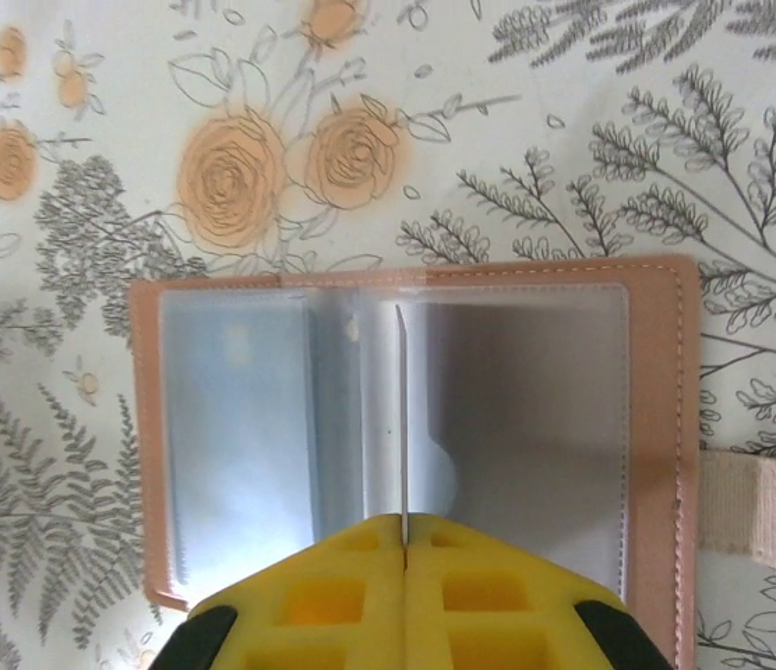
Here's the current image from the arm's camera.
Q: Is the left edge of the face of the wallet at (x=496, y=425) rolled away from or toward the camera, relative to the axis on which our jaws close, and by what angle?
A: Away by 22 deg
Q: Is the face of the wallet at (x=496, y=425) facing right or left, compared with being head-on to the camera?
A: Left
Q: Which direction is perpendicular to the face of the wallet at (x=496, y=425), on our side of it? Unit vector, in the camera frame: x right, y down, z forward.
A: x=-0.39, y=0.06, z=-0.92
